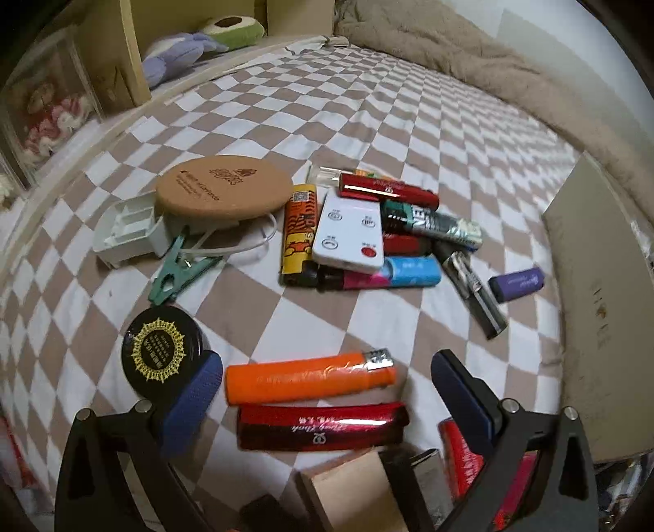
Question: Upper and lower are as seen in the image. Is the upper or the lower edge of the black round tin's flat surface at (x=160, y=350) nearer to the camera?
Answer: Lower.

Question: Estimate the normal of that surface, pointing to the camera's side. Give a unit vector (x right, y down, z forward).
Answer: x=0.14, y=-0.53, z=-0.84

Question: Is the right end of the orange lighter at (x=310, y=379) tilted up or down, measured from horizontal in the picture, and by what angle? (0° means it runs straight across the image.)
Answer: Up by 7 deg.

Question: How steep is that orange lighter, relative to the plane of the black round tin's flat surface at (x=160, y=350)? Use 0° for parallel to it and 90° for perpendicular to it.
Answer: 2 deg.

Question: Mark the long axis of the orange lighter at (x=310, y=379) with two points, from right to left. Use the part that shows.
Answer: (x=394, y=365) and (x=225, y=385)

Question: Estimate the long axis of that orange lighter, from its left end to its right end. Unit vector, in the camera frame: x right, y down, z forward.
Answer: x=0.98, y=-0.07, z=0.17

